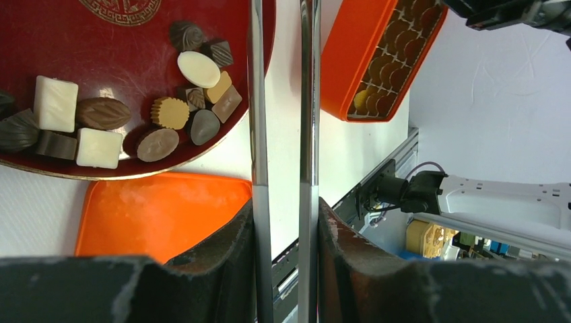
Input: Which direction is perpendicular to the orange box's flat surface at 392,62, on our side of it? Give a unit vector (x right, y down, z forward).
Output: [0.48, 0.51, -0.71]
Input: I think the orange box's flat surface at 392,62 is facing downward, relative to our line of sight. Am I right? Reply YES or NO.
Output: YES
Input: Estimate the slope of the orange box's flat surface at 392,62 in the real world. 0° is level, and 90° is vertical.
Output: 26 degrees
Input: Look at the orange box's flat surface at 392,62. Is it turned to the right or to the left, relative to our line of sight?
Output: to the right
